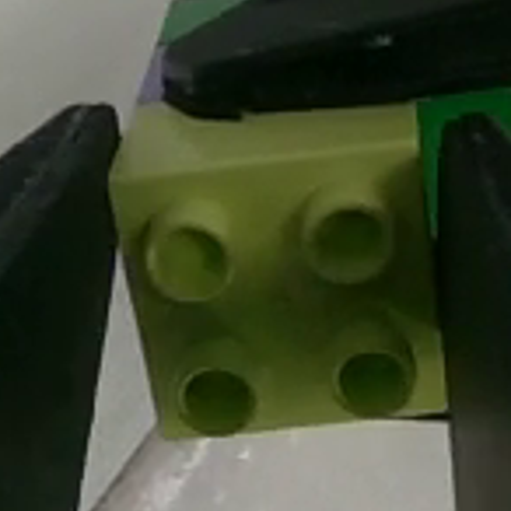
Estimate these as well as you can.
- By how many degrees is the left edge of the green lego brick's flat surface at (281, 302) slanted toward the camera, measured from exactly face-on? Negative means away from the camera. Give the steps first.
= Normal (right, down, forward): (-0.03, 0.44, -0.90)
Result: -1
